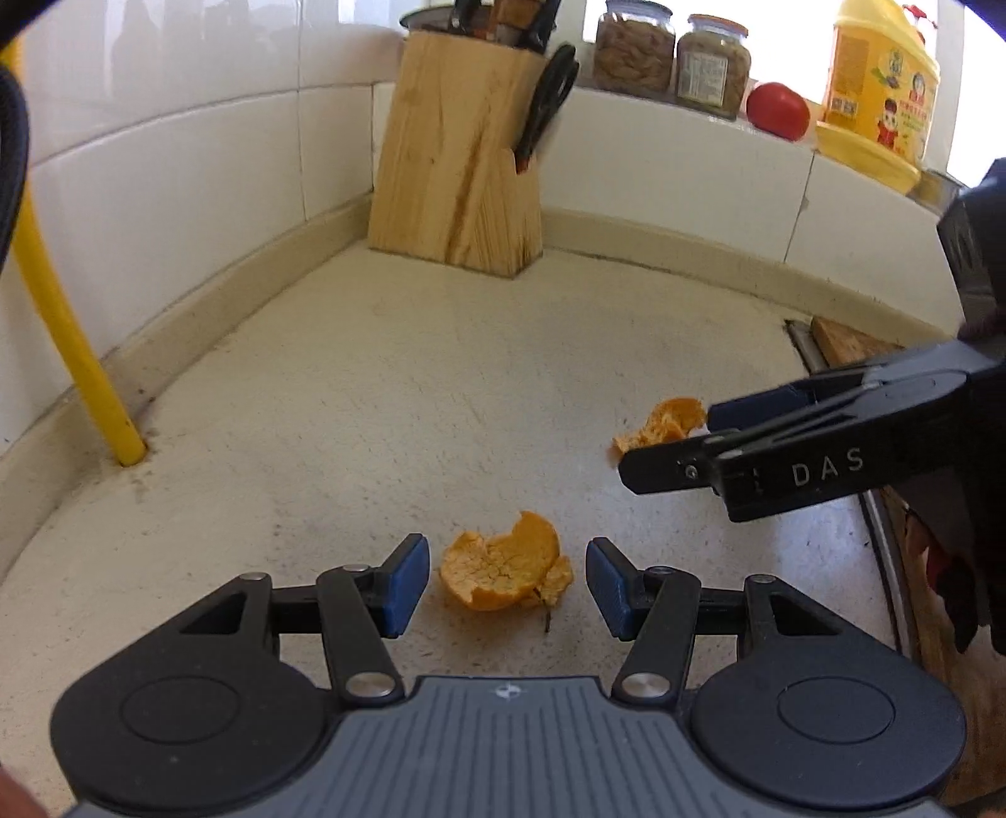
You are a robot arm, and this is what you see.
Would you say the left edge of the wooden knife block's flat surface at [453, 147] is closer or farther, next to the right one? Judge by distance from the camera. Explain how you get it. Normal (right, down, forward): [-0.41, 0.56, -0.72]
Result: Farther.
